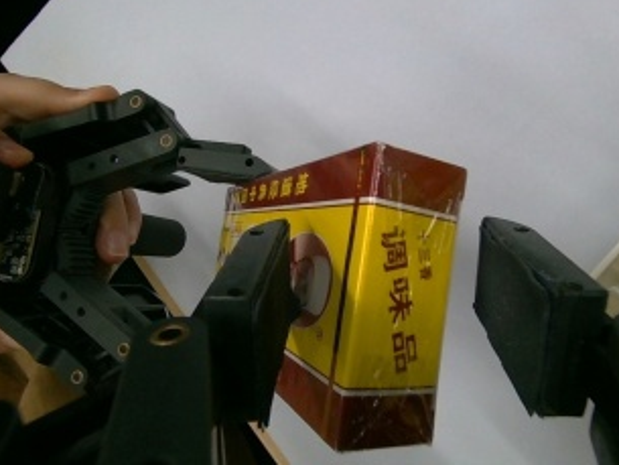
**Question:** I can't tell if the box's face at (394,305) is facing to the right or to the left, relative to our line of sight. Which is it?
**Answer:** Right

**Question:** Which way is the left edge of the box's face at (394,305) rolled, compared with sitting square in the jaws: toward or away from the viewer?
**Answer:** Toward

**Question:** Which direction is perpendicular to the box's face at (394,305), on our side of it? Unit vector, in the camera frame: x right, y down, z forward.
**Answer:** (0.18, 0.04, -0.98)

